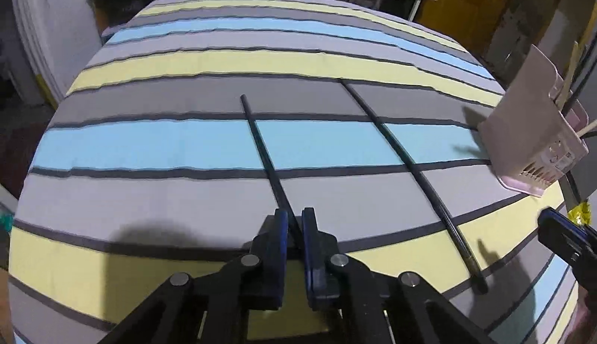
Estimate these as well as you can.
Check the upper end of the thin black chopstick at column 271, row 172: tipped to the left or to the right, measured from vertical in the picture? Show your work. Ends: upper column 241, row 95; lower column 303, row 249
Result: left
